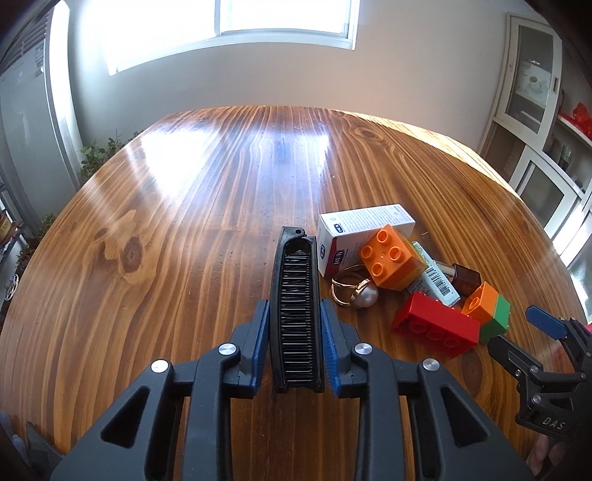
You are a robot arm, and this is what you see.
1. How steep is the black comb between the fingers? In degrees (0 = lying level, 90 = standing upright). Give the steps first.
Ends: upper column 295, row 226; lower column 295, row 392
Axis, lower to upper (right, down, forward): [0.00, -0.75, 0.66]
Up: [0.07, -0.68, -0.73]
Result: 2°
